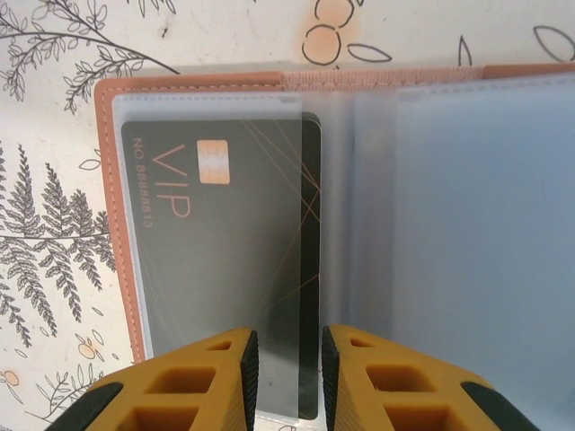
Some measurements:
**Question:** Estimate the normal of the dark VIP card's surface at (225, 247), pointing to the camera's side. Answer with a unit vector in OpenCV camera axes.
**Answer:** x=-0.28, y=0.28, z=-0.92

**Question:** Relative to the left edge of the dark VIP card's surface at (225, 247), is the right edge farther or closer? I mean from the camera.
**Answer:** Closer.

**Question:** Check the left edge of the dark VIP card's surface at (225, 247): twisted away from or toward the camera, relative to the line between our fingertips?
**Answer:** Away from the camera.

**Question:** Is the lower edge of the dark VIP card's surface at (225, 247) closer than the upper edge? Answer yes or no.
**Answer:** No.

